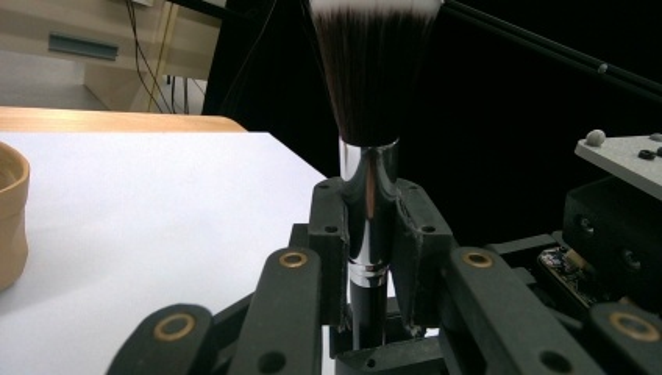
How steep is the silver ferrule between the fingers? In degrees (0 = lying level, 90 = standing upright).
62 degrees
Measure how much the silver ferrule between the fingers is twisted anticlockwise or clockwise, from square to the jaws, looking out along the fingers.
4 degrees anticlockwise
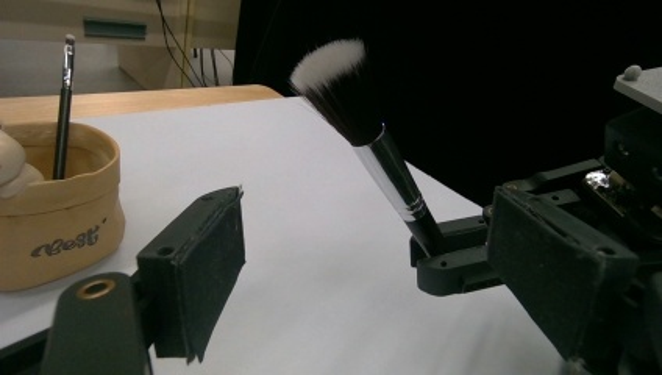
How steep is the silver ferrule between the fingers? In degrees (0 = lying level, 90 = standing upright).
42 degrees
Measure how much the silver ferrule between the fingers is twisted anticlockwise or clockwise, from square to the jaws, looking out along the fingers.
33 degrees anticlockwise
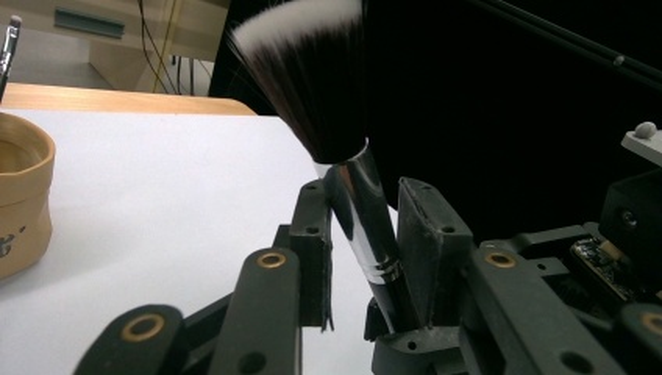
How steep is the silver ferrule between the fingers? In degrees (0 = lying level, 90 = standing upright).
45 degrees
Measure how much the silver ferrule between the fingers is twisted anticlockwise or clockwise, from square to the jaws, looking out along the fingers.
20 degrees anticlockwise
